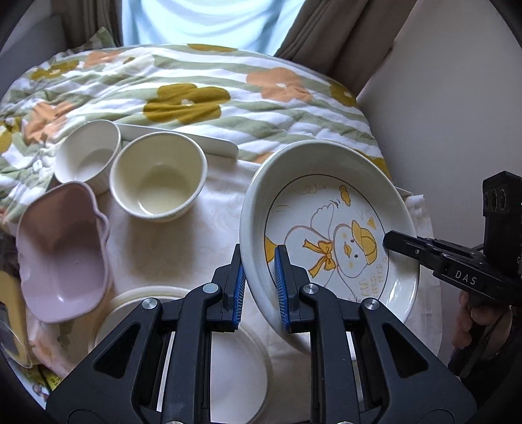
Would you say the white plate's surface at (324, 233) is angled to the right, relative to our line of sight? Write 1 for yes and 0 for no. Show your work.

Normal (right, down, forward): [0.32, -0.25, -0.91]
Result: 1

